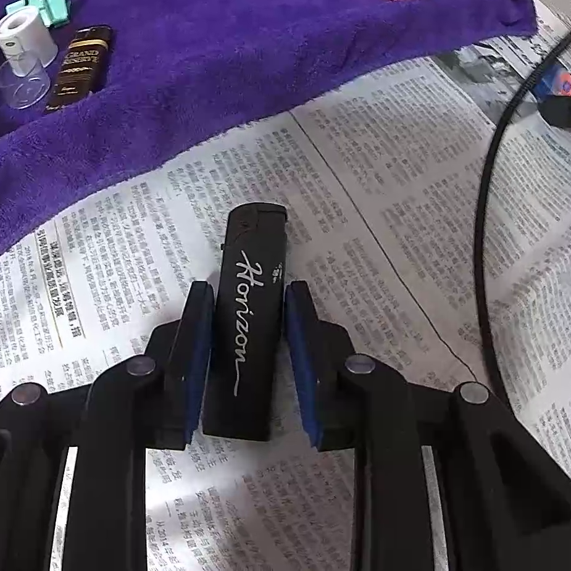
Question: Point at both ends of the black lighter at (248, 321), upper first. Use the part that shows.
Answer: (262, 202) and (233, 438)

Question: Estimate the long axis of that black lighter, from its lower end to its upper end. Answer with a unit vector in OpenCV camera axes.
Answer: x=0.08, y=-0.96, z=0.28

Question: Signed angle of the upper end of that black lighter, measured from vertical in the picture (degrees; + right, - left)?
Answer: 7

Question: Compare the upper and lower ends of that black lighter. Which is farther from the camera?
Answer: Upper

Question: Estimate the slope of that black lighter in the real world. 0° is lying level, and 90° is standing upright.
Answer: 2 deg

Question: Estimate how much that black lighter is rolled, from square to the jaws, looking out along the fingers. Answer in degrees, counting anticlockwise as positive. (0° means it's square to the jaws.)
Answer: -9

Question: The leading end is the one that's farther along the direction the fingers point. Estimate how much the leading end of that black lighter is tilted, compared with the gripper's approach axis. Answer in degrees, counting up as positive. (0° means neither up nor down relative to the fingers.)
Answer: 46

